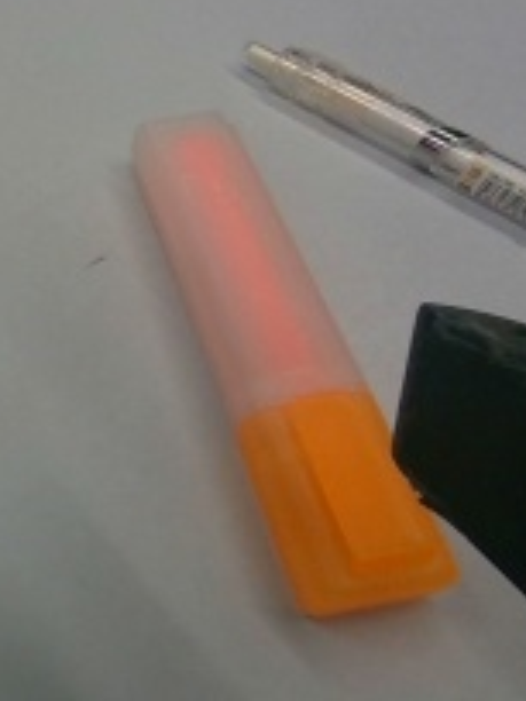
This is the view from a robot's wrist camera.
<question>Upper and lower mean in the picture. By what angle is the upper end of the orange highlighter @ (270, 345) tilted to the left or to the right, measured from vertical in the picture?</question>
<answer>23° to the left</answer>
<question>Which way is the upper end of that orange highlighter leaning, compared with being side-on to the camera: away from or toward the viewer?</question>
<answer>away from the viewer</answer>
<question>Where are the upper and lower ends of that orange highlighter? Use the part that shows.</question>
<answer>(173, 114) and (378, 608)</answer>
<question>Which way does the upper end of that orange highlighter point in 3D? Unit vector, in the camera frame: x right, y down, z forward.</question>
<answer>(-0.31, -0.85, 0.43)</answer>
